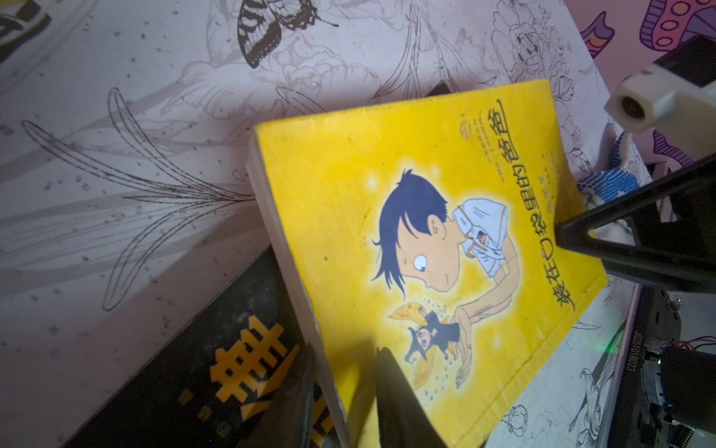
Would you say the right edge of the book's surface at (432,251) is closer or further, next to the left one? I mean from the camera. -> further
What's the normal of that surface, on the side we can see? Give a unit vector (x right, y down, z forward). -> x=0.52, y=-0.10, z=-0.85
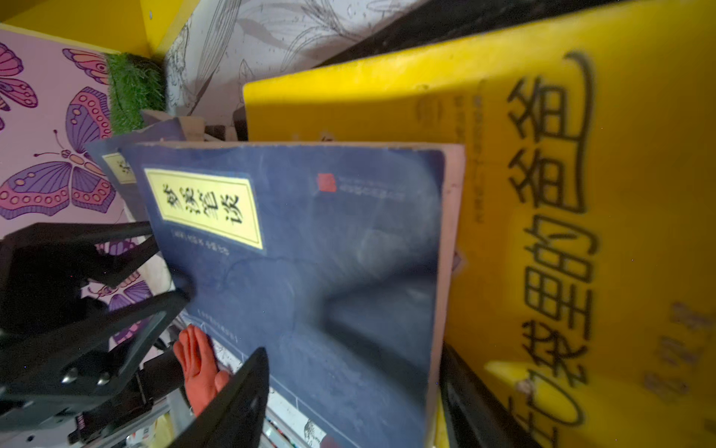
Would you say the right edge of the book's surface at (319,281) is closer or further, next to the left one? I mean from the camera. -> closer
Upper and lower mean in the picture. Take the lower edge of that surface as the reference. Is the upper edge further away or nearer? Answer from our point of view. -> nearer
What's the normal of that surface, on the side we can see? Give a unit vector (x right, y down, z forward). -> x=-0.53, y=0.32, z=-0.79
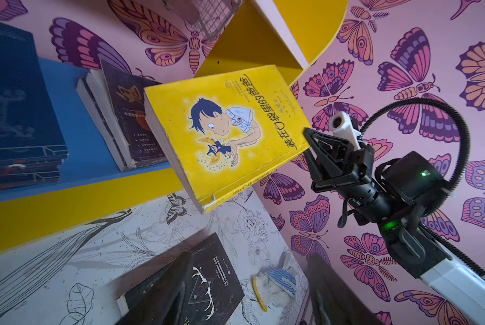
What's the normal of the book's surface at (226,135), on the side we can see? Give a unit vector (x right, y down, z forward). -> x=0.45, y=-0.34, z=-0.83
